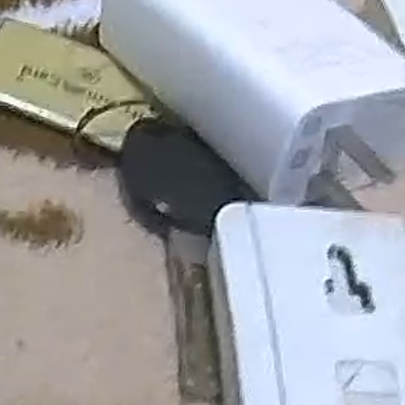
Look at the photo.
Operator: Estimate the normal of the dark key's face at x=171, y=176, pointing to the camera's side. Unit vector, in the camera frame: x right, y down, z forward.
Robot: x=0.17, y=-0.63, z=-0.76
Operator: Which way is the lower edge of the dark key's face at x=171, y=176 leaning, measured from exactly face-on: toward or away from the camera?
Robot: toward the camera
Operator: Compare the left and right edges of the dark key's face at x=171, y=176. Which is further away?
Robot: the right edge
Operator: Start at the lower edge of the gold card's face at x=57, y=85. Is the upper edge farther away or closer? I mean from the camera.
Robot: farther away
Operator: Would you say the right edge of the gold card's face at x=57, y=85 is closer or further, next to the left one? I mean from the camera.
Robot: further
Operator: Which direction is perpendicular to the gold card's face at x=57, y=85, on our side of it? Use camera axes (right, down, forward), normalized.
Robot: x=0.29, y=-0.63, z=-0.72
